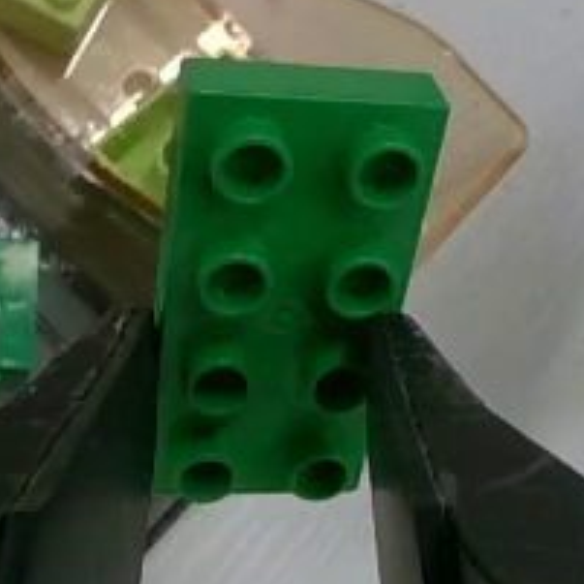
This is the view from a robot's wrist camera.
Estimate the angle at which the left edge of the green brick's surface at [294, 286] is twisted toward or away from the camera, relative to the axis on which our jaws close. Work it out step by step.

Normal (right, down, forward): [0.09, 0.57, -0.82]
Line between the fingertips: [1.00, -0.01, -0.01]
Result: 6° toward the camera.

